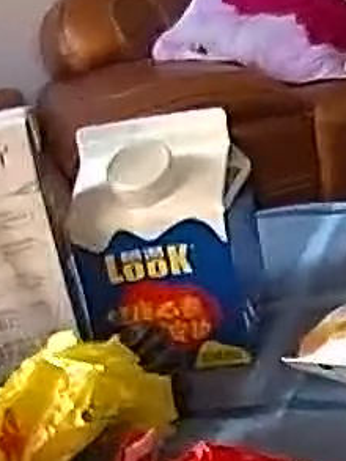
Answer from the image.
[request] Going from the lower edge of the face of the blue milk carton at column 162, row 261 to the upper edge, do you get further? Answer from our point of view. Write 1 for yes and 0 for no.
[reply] 0
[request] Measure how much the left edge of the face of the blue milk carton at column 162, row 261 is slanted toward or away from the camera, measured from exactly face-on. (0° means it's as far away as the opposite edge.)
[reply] Away from the camera by 12 degrees
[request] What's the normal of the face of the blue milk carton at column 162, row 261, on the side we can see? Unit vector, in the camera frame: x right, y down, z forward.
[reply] x=-0.19, y=0.31, z=-0.93
